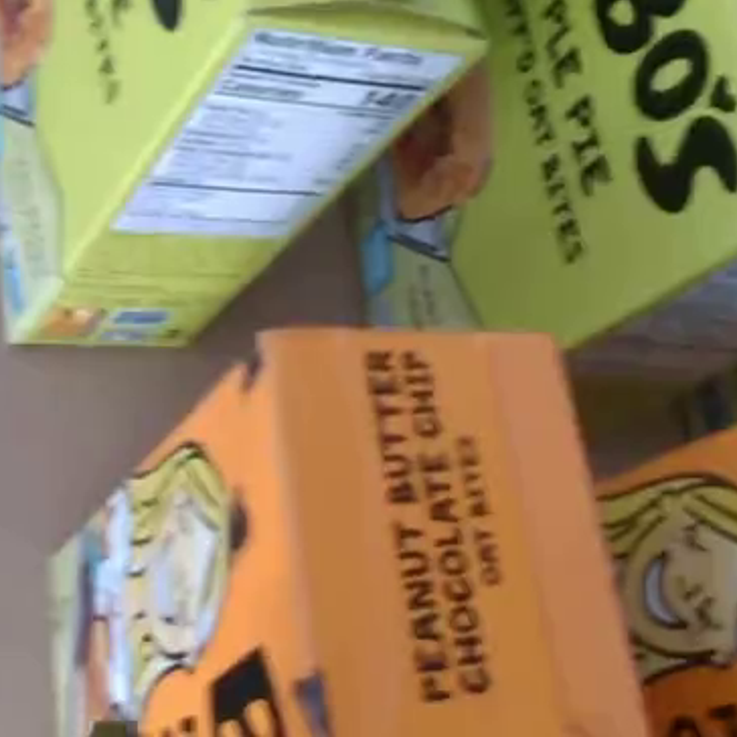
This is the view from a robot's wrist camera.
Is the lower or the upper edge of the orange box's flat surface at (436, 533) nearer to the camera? Lower
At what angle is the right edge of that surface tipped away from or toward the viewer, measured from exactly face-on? Away by 27 deg
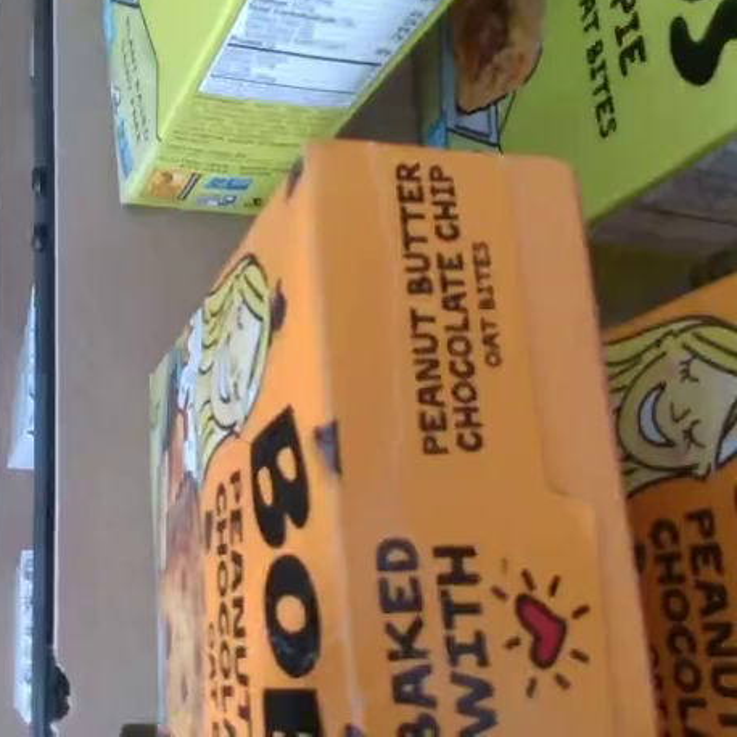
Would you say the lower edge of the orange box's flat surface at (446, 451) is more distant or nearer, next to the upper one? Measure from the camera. Nearer
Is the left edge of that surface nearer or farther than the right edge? Nearer
